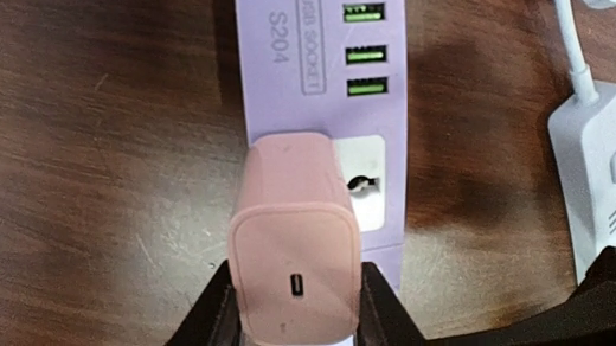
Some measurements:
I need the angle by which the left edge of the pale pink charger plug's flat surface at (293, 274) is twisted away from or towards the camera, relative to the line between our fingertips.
3 degrees towards the camera

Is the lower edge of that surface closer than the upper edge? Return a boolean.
false

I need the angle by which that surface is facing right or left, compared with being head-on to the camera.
2 degrees right

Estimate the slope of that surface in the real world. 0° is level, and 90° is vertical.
7 degrees

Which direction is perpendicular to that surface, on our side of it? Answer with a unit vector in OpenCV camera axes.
x=0.07, y=0.37, z=-0.93

